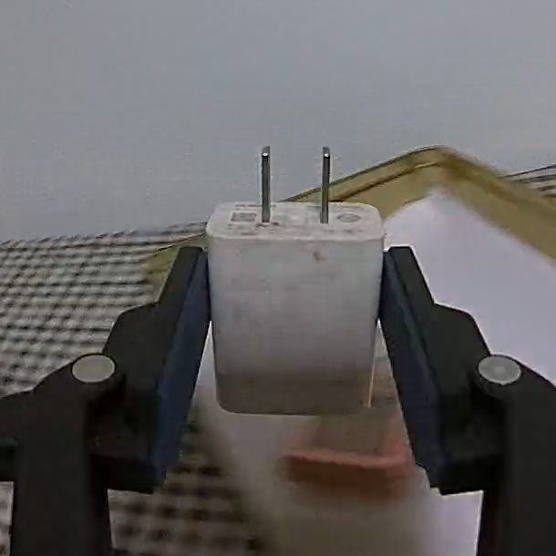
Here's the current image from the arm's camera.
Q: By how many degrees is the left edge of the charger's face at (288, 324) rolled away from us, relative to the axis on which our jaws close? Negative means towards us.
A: 2
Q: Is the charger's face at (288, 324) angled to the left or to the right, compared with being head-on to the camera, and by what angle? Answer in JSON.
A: {"direction": "left", "degrees": 2}
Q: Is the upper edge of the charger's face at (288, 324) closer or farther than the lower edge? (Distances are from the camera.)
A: closer
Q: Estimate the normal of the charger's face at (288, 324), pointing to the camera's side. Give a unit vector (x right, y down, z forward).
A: x=-0.05, y=0.43, z=-0.90
